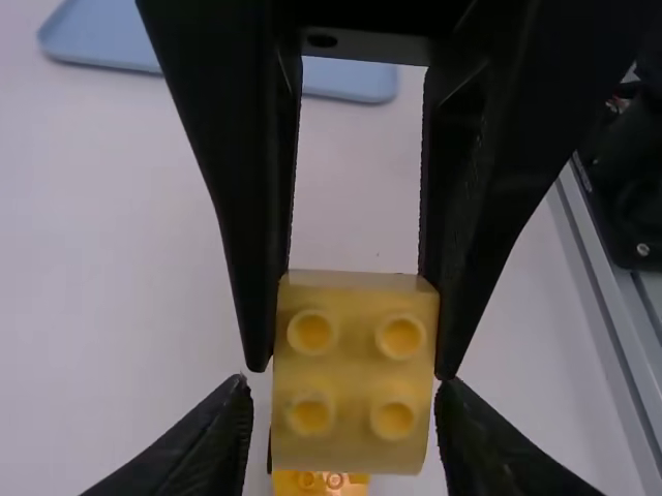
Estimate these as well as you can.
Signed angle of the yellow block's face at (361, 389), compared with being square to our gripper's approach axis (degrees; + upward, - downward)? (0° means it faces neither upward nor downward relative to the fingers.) 16
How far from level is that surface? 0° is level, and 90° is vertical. 43 degrees
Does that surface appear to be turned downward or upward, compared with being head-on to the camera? Downward
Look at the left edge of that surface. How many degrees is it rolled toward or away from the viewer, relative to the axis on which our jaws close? 0 degrees
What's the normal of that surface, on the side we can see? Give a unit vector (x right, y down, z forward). (-0.02, 0.17, -0.99)
